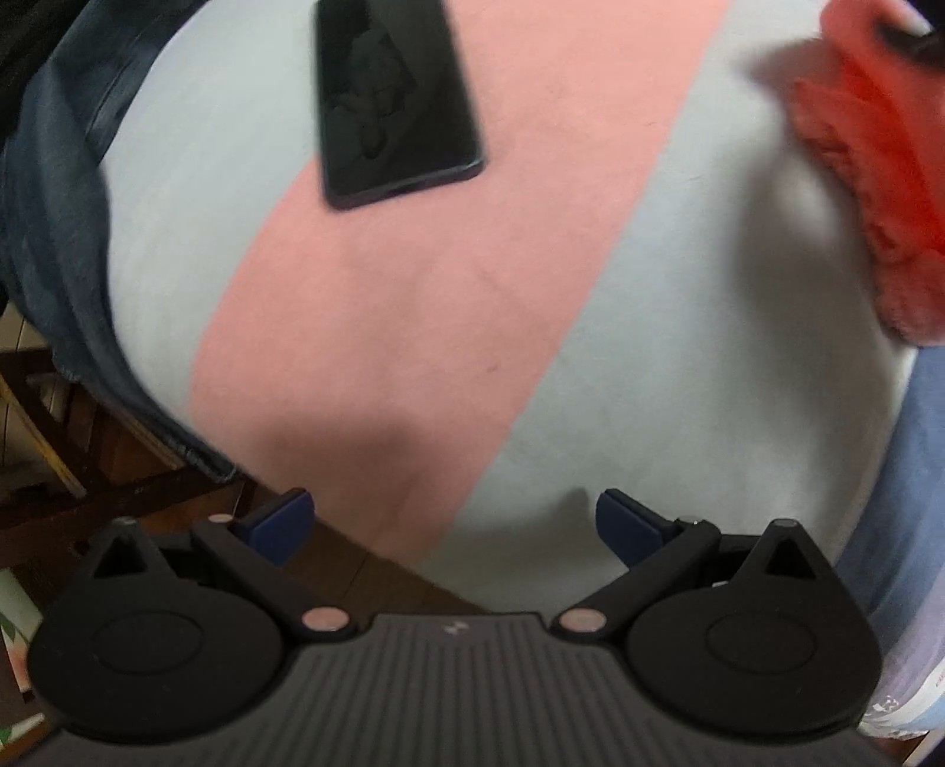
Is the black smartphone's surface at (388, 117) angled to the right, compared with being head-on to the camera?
no
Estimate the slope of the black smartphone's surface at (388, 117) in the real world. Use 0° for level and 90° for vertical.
0 degrees
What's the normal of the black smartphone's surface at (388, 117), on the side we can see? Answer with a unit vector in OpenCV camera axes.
x=-0.10, y=0.06, z=-0.99
